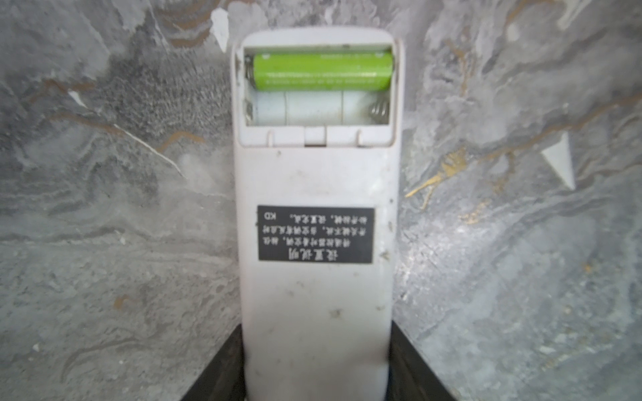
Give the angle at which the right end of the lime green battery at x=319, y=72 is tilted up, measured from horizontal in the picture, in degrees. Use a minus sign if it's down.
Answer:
1
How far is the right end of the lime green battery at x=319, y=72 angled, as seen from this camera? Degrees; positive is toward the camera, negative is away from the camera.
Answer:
4
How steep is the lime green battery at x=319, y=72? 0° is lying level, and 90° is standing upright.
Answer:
2 degrees
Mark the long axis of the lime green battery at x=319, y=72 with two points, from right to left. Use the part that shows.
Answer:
x=392, y=71 and x=247, y=73
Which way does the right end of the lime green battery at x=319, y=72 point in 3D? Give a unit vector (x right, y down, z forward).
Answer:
[1.00, 0.03, -0.05]
